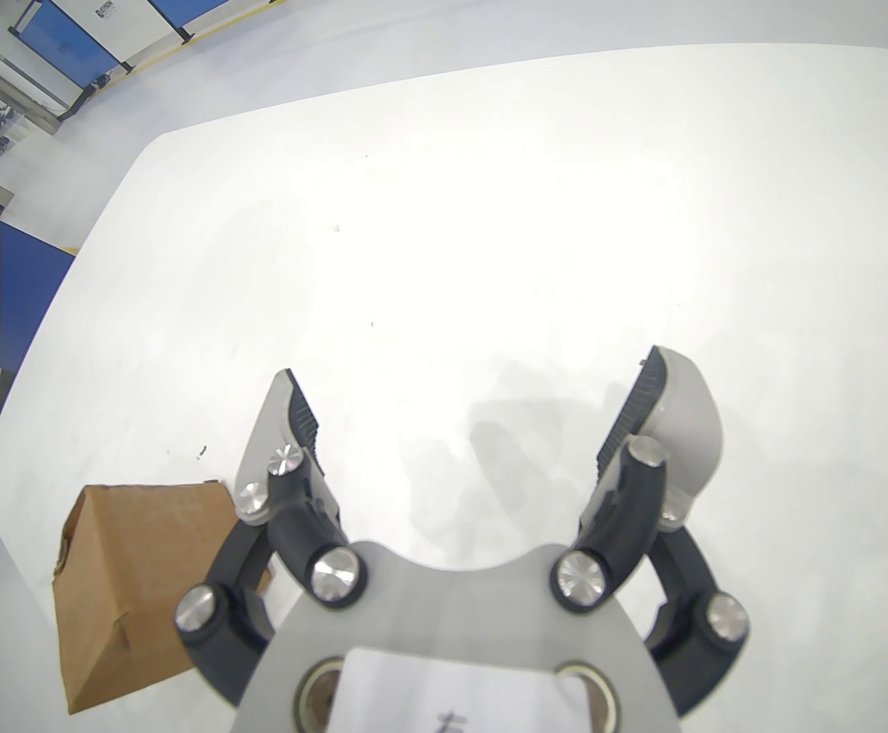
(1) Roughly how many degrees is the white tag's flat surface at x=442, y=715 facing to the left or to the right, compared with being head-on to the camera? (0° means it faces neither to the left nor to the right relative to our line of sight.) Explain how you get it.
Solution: Normal (right, down, forward): x=-0.02, y=-0.72, z=-0.70
Result: 2° left
